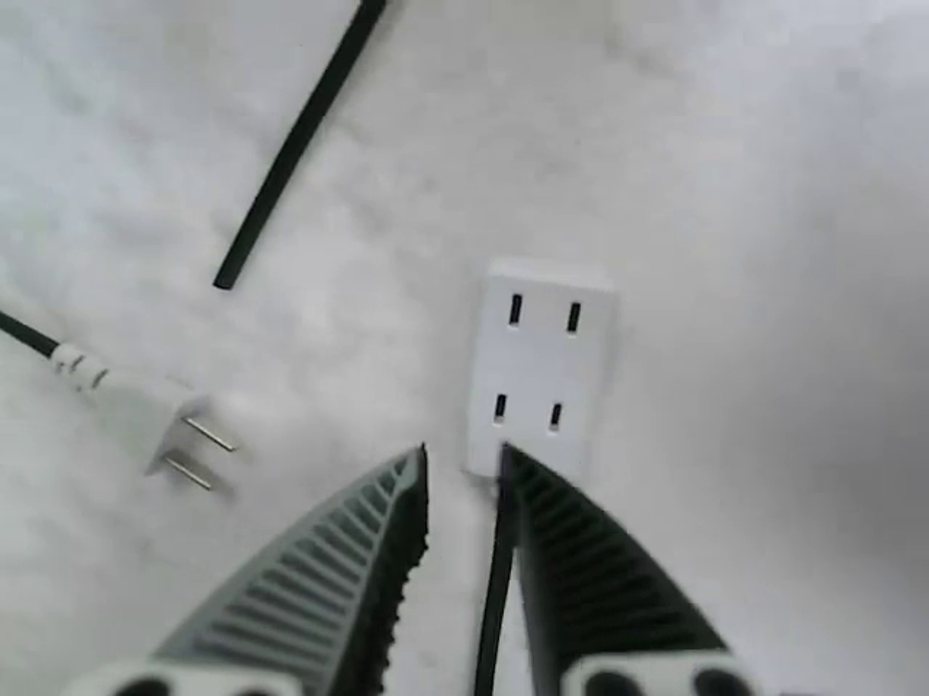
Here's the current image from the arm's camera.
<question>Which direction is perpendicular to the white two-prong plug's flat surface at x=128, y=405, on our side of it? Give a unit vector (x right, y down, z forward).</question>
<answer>(-0.11, 0.09, -0.99)</answer>
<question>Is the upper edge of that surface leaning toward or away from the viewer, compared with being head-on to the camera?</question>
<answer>Toward.</answer>
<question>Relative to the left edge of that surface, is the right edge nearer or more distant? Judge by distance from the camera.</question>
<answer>Nearer.</answer>
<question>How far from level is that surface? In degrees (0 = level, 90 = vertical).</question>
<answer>8 degrees.</answer>
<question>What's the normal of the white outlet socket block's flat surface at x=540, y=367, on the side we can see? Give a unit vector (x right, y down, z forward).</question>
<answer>(-0.12, 0.23, -0.96)</answer>
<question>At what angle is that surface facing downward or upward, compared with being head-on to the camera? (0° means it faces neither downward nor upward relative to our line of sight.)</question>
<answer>15 degrees down.</answer>
